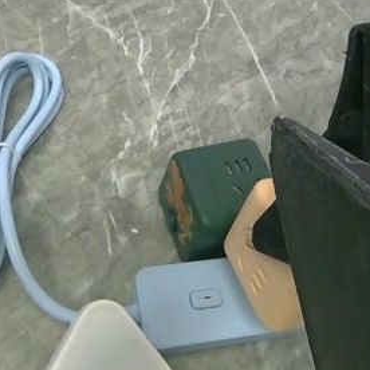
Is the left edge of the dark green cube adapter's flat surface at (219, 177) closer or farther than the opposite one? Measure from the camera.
closer

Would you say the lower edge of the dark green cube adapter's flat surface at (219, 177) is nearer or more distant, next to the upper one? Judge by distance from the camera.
nearer

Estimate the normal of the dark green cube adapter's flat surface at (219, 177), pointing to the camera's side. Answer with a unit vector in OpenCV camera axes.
[0.21, -0.45, -0.87]

